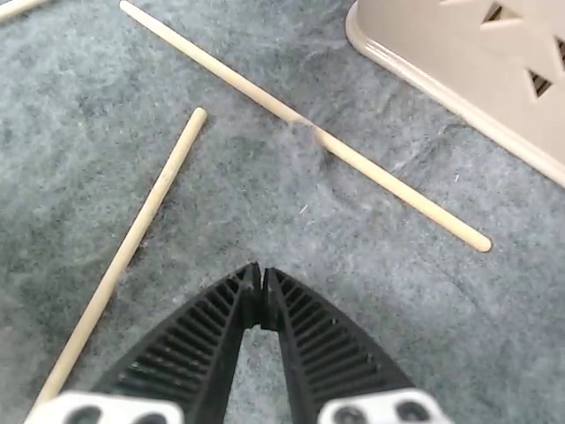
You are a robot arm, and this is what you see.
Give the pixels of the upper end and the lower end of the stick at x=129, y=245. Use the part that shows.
x=203, y=109 and x=41, y=409
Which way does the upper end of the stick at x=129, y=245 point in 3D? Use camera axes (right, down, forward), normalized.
[0.39, -0.89, 0.24]
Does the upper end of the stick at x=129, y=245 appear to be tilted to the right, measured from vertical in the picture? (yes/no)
yes
